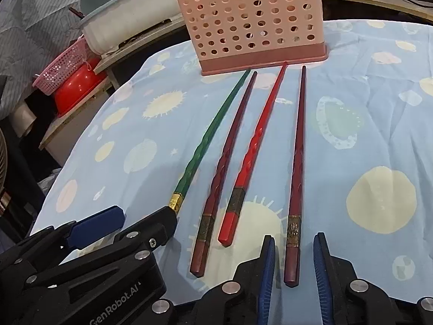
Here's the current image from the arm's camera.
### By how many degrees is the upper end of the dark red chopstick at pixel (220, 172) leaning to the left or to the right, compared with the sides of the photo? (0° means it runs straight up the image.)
17 deg to the right

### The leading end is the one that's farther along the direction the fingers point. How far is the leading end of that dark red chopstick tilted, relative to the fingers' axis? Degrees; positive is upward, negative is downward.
38

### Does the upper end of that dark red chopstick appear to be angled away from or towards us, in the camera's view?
Away from us

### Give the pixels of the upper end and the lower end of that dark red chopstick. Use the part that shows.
(256, 71) and (195, 276)

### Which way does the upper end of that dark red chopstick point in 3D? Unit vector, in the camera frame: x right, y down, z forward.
x=0.24, y=-0.73, z=0.64

